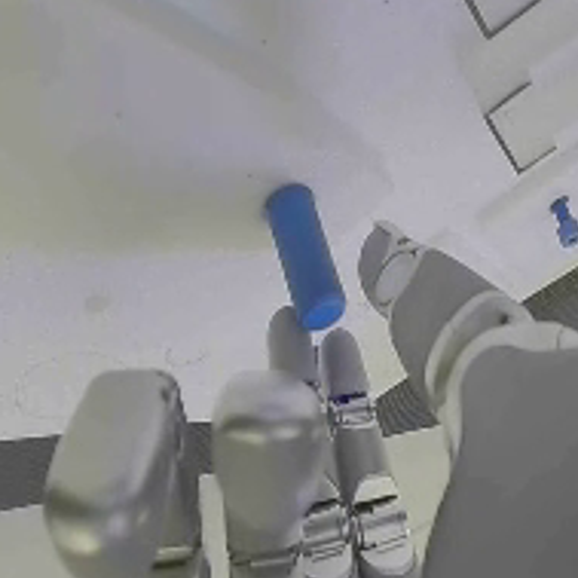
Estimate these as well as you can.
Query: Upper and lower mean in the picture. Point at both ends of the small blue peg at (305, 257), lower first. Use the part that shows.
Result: (328, 328) and (283, 184)
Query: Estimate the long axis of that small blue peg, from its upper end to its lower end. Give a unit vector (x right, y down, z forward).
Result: (0.30, 0.80, -0.51)
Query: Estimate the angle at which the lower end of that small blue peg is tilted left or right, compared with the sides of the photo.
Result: 17 degrees right
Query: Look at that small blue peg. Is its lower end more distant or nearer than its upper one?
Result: nearer
